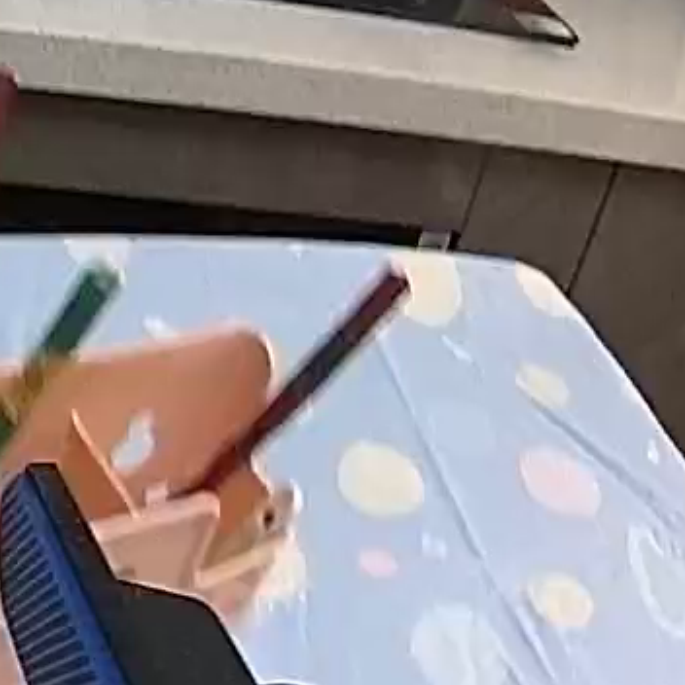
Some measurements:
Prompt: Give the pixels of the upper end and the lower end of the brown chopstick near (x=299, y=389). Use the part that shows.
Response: (x=404, y=274) and (x=189, y=499)

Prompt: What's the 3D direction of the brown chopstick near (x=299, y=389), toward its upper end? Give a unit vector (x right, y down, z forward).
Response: (0.68, -0.70, -0.23)

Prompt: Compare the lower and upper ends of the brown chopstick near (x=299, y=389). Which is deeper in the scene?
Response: the lower end

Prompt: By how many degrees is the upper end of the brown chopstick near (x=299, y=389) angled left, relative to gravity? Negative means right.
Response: -23

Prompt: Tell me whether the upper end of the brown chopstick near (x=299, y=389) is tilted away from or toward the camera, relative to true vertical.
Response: away

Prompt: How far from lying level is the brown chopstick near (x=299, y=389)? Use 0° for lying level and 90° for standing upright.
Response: 61°

